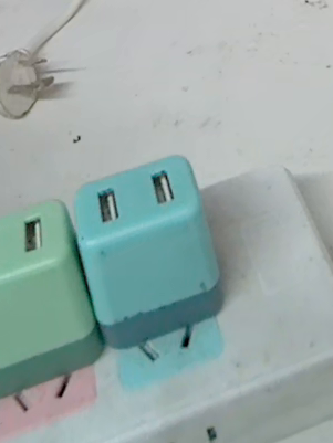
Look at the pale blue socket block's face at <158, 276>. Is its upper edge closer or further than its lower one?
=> closer
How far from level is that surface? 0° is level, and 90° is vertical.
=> 88°
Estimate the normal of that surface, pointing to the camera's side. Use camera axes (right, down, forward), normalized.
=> x=0.21, y=0.67, z=-0.72
